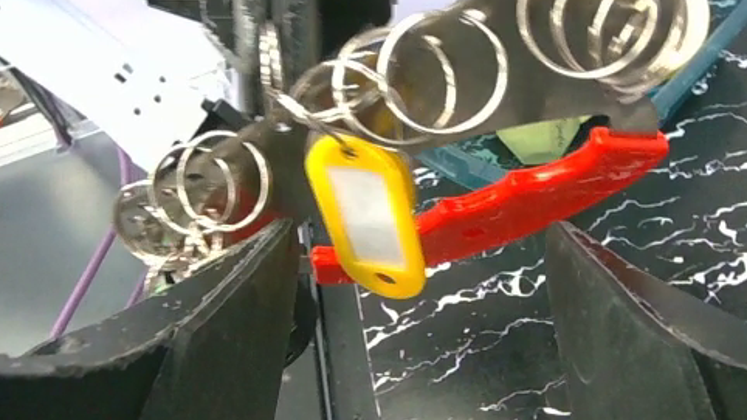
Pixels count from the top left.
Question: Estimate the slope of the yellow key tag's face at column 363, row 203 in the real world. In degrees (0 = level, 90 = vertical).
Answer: 76 degrees

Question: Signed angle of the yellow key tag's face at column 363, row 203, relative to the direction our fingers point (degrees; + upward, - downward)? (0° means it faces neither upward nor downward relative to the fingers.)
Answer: 13

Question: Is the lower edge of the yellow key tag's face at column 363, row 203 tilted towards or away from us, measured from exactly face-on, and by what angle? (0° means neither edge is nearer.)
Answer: away by 43 degrees

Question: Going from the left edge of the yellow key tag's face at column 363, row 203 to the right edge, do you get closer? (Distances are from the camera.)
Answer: yes

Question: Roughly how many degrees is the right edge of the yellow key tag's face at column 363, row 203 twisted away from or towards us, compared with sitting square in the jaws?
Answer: towards by 14 degrees

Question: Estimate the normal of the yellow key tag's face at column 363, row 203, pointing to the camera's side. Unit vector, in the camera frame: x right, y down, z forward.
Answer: (-0.30, 0.65, -0.70)

